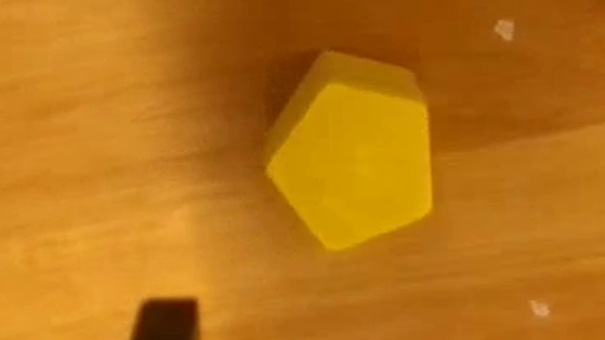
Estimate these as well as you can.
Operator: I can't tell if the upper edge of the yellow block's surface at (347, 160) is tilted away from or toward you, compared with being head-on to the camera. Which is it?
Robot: toward
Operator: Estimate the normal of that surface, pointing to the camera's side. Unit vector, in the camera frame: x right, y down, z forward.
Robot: [-0.02, 0.28, -0.96]
